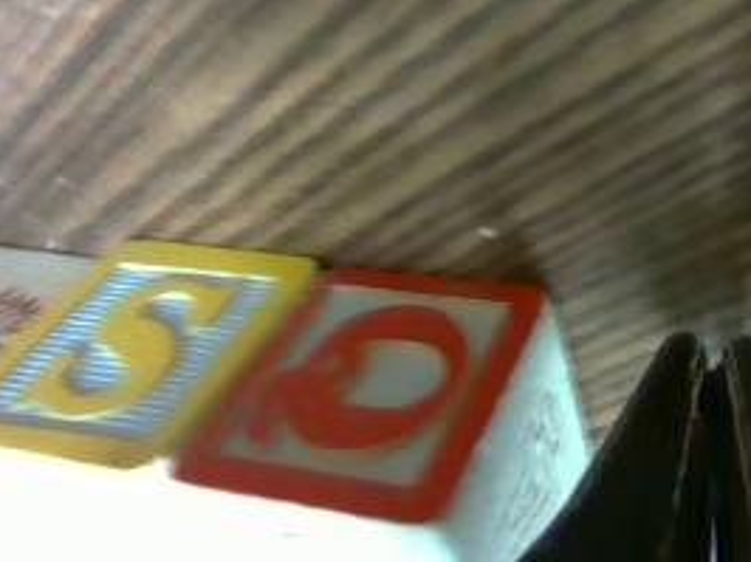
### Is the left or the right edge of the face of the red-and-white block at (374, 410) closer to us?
right

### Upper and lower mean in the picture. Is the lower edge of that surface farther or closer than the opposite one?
closer

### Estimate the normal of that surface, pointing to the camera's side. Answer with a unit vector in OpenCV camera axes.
x=-0.26, y=-0.71, z=-0.65

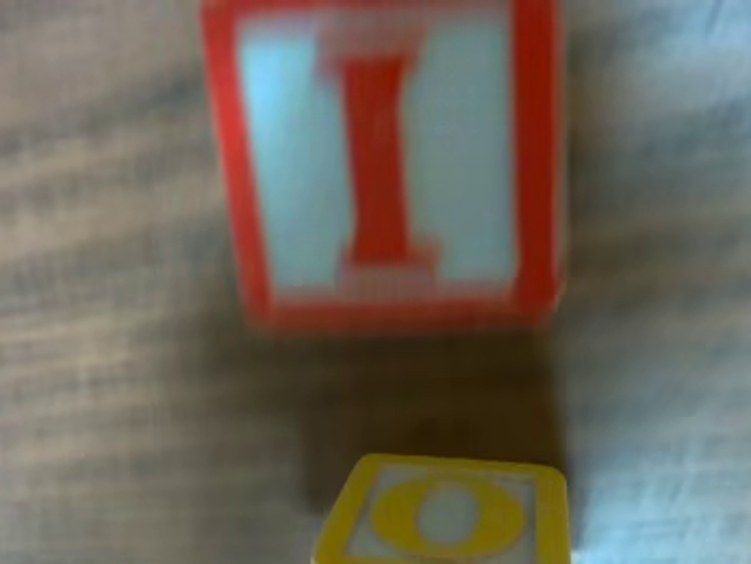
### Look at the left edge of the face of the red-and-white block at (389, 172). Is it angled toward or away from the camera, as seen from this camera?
away

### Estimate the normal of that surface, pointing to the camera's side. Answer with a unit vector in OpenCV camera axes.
x=-0.20, y=0.24, z=-0.95

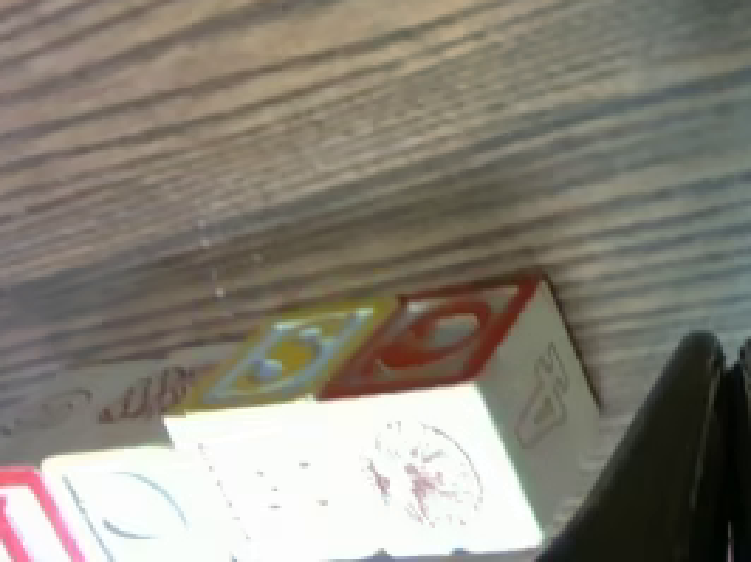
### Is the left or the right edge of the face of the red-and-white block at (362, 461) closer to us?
right

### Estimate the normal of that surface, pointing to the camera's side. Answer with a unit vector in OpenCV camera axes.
x=-0.50, y=0.49, z=-0.71

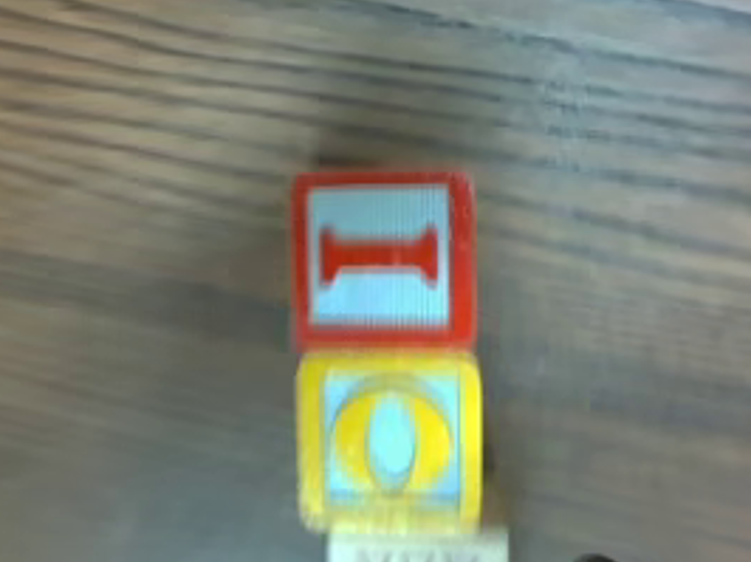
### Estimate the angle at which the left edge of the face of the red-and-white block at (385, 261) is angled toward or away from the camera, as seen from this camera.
away by 2°

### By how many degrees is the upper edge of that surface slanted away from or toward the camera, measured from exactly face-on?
toward by 6°

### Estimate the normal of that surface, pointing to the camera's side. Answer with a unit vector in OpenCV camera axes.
x=-0.04, y=0.13, z=-0.99

